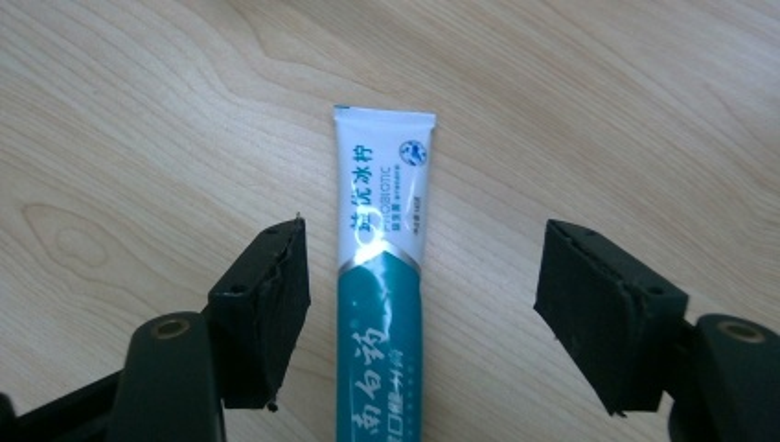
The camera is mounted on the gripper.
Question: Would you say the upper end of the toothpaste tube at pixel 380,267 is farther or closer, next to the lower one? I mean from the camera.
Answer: farther

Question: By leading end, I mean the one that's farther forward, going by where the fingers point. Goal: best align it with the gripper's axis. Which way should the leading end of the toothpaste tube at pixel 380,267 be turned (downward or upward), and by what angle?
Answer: turn it 56° downward

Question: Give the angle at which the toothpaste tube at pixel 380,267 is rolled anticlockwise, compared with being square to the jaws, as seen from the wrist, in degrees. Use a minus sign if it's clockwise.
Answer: 0

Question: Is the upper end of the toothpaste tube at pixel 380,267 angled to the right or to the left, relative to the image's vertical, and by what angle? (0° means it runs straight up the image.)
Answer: 1° to the right

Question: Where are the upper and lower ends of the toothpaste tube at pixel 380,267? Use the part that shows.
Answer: 382,108 and 377,441

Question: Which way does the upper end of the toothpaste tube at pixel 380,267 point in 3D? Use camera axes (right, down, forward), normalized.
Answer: (0.01, -0.96, 0.28)

